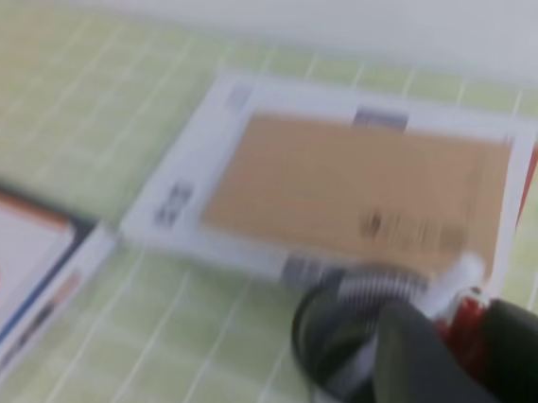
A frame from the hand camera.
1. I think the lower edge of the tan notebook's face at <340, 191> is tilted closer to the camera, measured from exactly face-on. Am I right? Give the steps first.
Normal (right, down, forward): [-0.08, -0.65, -0.75]
Result: Yep
